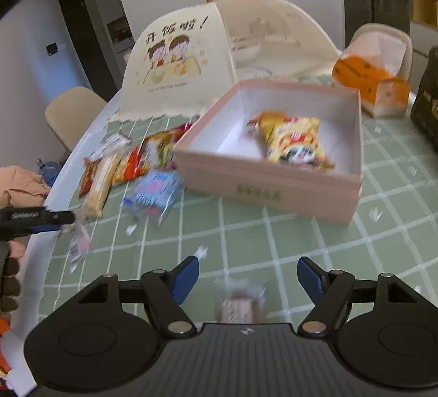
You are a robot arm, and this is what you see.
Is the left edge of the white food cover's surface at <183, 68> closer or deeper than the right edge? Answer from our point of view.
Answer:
Deeper.
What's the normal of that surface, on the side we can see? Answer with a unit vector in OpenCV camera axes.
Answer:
[-0.46, 0.25, -0.85]
